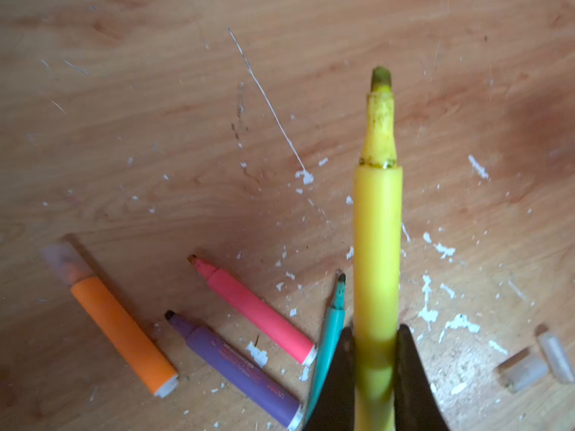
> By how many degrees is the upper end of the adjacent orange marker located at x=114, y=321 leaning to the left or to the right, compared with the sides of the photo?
39° left
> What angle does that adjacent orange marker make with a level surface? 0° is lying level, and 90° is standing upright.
1°
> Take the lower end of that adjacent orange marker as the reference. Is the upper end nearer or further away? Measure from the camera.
Further away
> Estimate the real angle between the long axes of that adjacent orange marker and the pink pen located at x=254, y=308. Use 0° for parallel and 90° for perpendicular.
7°
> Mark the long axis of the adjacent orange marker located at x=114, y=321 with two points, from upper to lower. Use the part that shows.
x=52, y=244 and x=171, y=391
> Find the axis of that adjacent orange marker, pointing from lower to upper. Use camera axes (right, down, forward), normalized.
[-0.67, -0.69, 0.28]
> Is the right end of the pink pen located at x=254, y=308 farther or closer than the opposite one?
Closer
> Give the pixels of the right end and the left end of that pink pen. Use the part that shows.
x=314, y=359 and x=191, y=255
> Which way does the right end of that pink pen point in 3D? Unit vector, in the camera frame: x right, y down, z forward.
[0.75, 0.60, -0.26]
